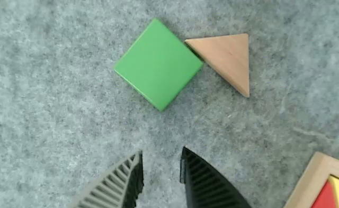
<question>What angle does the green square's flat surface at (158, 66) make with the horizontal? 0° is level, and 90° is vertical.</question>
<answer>1°</answer>
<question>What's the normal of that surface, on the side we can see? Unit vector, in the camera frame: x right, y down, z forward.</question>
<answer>(0.08, 0.08, -0.99)</answer>
